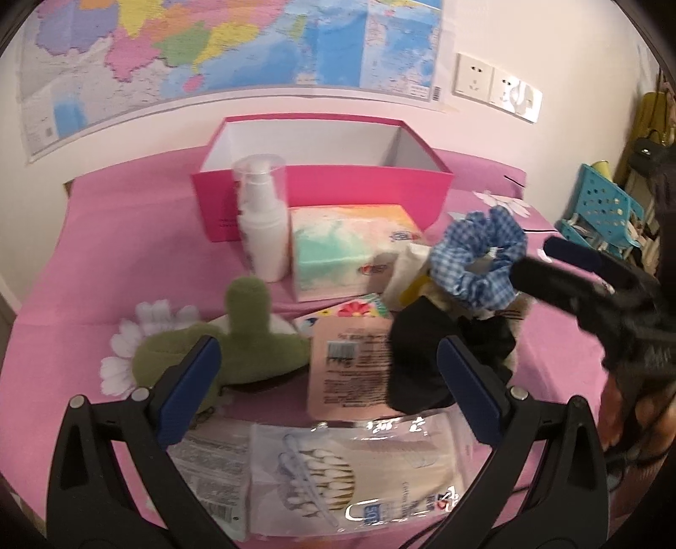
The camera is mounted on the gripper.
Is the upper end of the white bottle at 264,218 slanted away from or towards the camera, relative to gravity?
away from the camera
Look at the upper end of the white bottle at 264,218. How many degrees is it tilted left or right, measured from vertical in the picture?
5 deg left
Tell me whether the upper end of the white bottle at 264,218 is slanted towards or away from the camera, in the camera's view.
towards the camera
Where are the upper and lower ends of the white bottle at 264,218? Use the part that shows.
260,154 and 271,282
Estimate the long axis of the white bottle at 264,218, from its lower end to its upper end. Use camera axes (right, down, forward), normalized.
(0.05, -0.80, -0.59)
